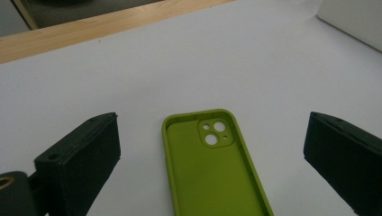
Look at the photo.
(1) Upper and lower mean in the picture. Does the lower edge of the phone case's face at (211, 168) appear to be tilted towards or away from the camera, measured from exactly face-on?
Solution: Towards
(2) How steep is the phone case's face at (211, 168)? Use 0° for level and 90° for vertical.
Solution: 1 deg
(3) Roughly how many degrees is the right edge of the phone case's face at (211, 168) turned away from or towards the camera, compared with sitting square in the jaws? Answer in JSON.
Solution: {"direction": "away", "degrees": 5}
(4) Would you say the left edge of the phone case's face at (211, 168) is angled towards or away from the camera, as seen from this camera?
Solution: Towards
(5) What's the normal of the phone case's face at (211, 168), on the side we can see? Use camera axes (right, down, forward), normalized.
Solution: x=0.09, y=-0.59, z=-0.81
